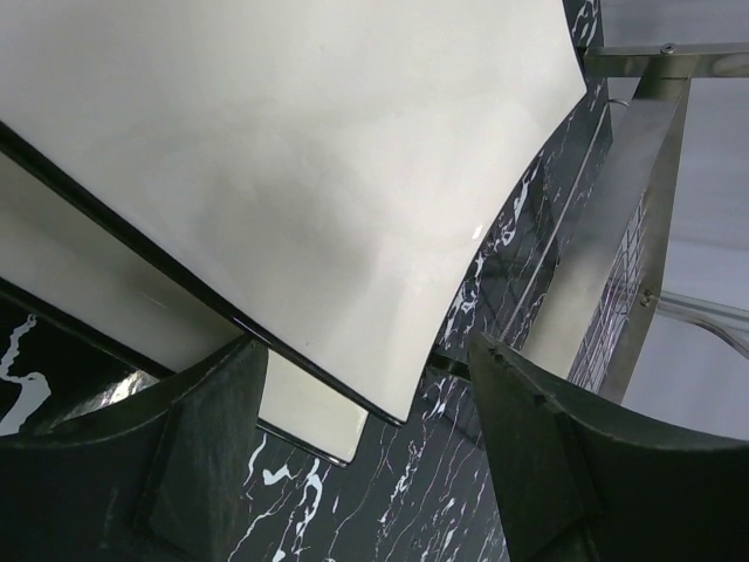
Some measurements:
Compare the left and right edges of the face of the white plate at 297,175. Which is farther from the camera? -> right
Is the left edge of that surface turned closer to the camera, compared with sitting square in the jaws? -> yes
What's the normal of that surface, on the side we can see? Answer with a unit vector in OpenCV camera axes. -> x=0.74, y=0.21, z=-0.64
